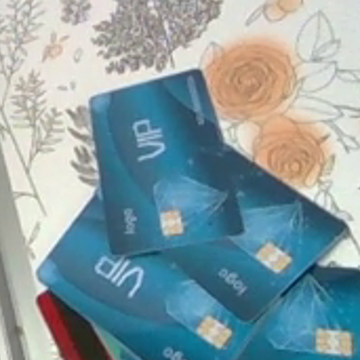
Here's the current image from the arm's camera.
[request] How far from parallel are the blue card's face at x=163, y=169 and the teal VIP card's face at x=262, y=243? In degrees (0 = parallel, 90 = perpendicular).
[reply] 1 degree.
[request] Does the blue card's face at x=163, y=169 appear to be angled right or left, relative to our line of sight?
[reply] Left.
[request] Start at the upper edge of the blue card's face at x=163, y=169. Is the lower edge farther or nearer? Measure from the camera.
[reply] Nearer.
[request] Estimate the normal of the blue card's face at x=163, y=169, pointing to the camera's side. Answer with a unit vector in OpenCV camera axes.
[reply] (-0.32, -0.48, -0.82)
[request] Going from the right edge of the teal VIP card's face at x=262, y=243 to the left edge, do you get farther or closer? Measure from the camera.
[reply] Farther.
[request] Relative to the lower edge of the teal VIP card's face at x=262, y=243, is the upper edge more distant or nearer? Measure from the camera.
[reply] More distant.
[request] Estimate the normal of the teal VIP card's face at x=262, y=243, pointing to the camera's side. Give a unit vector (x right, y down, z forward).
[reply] (-0.30, -0.48, -0.82)
